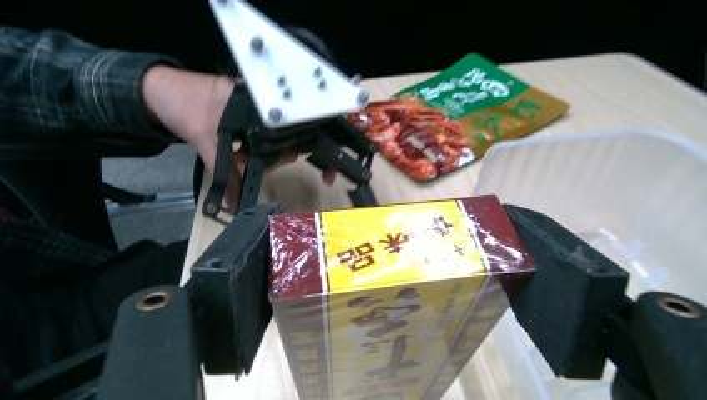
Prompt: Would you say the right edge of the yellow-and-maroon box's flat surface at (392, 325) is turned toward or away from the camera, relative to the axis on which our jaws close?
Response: away

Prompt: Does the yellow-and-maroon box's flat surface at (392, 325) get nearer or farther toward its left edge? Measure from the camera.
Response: nearer

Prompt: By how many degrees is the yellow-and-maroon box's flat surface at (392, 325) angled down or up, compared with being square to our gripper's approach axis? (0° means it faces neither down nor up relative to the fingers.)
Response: down by 28°

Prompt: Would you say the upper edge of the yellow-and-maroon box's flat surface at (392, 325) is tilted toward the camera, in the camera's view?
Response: yep

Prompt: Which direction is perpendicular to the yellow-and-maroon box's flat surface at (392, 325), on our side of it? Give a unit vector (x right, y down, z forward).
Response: [0.14, 0.71, -0.69]

